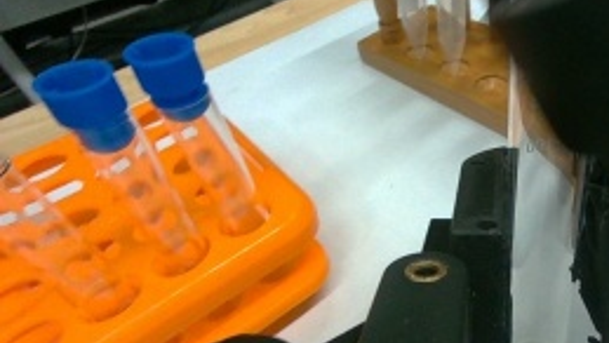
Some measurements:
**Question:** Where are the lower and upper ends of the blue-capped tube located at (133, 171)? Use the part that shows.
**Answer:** (196, 265) and (60, 65)

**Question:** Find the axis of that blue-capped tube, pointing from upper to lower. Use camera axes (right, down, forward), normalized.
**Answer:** (0.19, 0.67, 0.72)

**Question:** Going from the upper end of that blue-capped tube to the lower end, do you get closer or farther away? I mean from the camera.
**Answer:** farther away

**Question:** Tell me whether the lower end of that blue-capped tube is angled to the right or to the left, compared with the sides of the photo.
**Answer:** right

